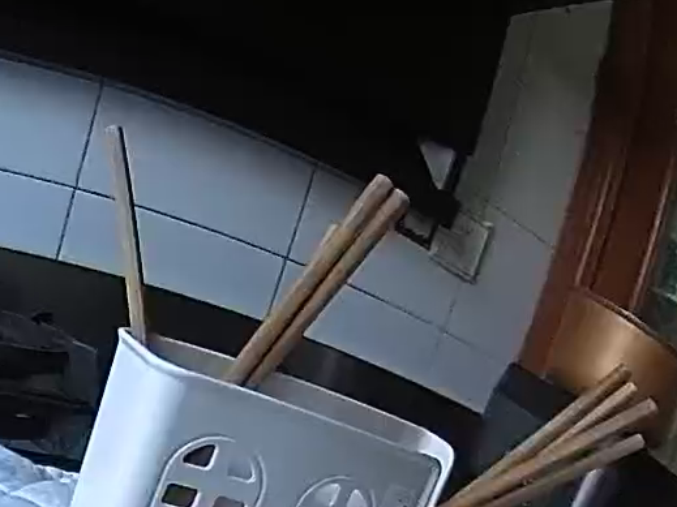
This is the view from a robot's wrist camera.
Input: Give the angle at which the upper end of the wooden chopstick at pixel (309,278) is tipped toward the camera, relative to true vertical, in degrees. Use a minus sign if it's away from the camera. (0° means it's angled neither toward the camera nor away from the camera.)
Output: 5
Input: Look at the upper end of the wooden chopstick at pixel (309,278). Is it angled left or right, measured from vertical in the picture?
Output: right
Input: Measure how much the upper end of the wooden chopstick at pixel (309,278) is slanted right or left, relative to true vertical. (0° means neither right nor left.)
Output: 17 degrees right
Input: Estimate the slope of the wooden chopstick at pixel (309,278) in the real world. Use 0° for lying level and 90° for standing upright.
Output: 72 degrees
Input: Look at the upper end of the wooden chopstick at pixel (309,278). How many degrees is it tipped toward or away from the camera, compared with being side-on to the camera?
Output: 5 degrees toward
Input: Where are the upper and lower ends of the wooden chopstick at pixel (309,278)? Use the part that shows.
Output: (386,176) and (229,381)
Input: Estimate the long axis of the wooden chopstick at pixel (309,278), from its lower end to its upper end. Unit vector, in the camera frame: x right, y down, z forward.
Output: (0.62, -0.79, -0.03)
